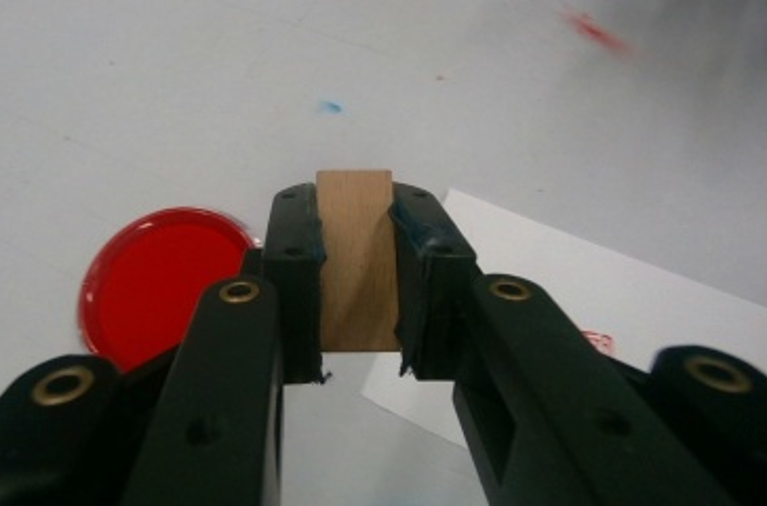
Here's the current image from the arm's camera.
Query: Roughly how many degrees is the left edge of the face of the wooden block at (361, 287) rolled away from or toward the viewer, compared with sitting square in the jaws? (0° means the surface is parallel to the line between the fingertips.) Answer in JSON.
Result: {"direction": "toward", "degrees": 3}
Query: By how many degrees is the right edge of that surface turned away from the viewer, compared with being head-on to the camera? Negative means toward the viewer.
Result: 7
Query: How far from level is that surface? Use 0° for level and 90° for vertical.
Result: 19°
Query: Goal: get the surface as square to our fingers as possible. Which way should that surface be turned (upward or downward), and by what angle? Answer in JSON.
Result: {"turn": "down", "degrees": 24}
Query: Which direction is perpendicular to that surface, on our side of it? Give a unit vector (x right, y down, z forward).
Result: [0.17, -0.11, -0.98]
